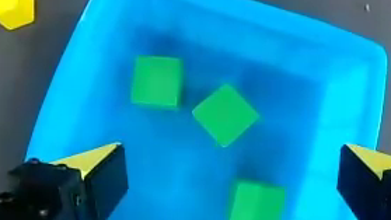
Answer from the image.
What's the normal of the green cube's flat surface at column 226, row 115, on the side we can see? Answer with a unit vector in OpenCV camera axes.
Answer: [-0.02, -0.13, -0.99]
